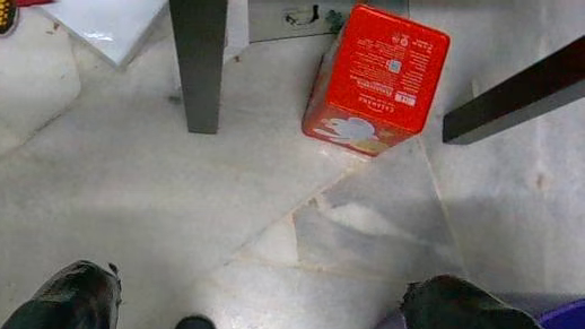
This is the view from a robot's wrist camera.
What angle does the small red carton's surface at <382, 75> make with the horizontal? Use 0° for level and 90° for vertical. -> 5 degrees
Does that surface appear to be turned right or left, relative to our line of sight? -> right
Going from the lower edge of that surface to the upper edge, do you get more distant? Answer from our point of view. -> yes
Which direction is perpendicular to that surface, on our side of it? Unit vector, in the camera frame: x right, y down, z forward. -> [0.16, -0.10, -0.98]
